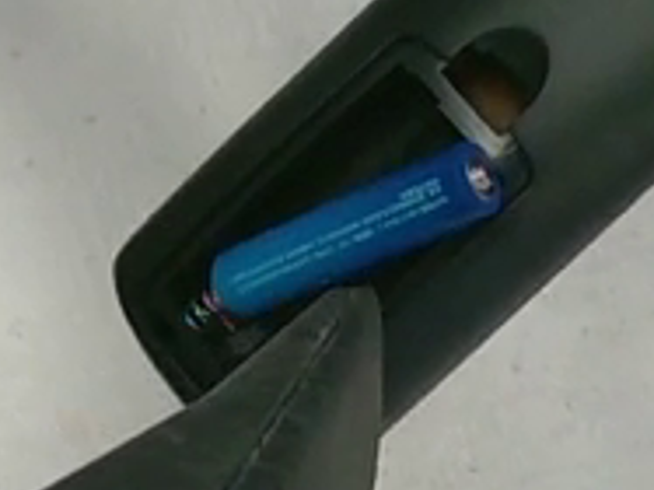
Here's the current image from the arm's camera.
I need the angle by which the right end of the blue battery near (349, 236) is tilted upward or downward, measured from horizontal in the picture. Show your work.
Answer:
Ends: right (497, 172); left (196, 303)
Result: up by 24 degrees
